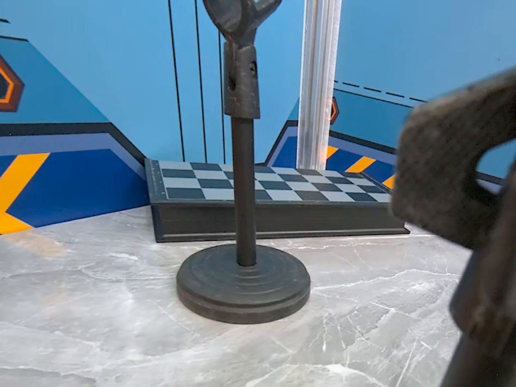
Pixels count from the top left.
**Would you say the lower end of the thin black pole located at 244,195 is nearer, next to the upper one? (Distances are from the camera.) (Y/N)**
N

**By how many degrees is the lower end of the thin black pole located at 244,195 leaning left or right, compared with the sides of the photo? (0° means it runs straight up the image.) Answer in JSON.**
{"direction": "right", "degrees": 2}

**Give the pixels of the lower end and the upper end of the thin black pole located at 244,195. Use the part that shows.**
247,266 and 241,117

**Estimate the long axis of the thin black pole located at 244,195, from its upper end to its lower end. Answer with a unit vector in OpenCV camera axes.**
x=-0.02, y=0.97, z=0.25

